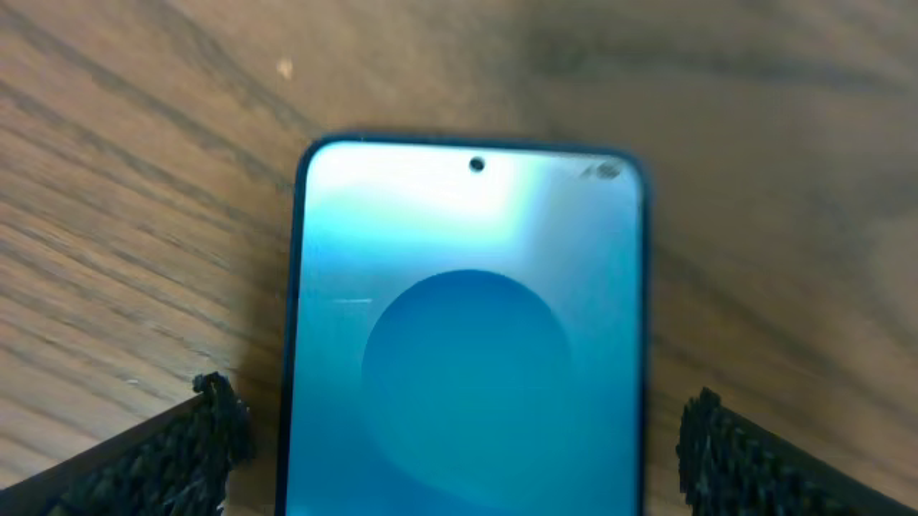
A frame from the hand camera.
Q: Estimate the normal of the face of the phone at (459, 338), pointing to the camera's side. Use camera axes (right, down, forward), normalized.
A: [0.04, -0.08, -1.00]
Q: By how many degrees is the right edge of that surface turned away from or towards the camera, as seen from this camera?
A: away by 2°
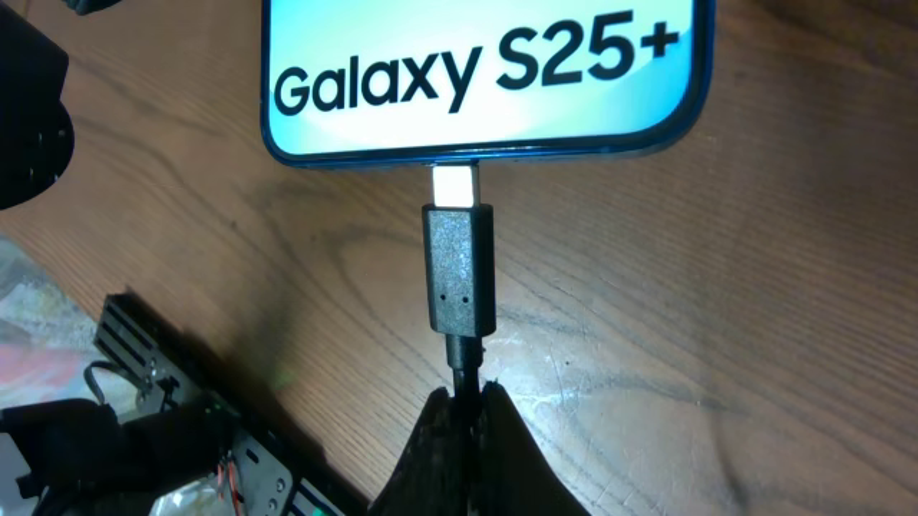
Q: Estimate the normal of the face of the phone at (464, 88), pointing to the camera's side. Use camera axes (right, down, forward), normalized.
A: [-0.36, 0.07, -0.93]
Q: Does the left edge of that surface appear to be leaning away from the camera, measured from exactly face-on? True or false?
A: true
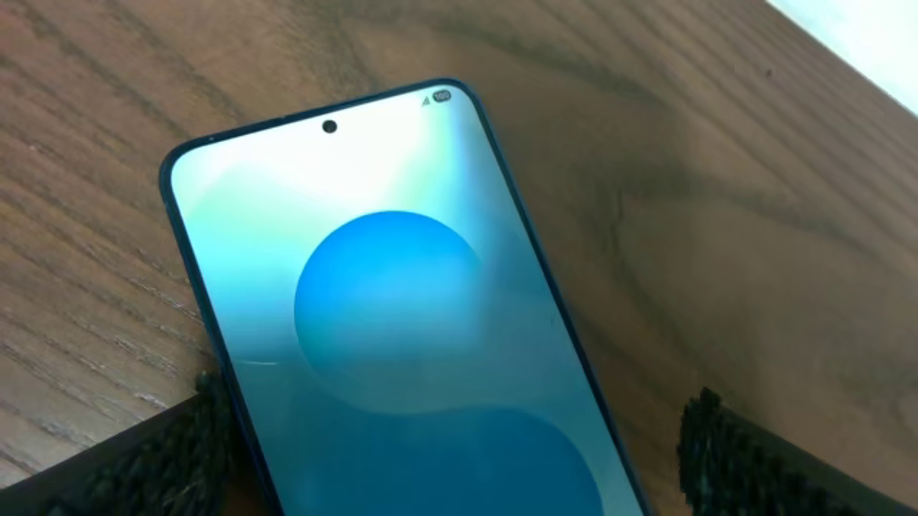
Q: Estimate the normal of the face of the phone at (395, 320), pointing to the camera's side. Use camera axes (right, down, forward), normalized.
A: [0.23, -0.19, -0.95]
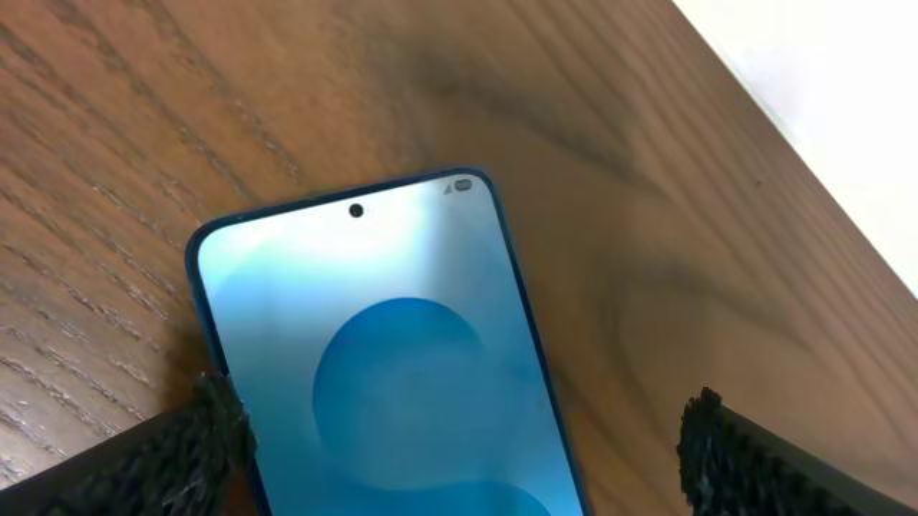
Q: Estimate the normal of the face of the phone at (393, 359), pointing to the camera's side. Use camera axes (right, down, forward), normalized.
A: [0.35, -0.08, -0.93]
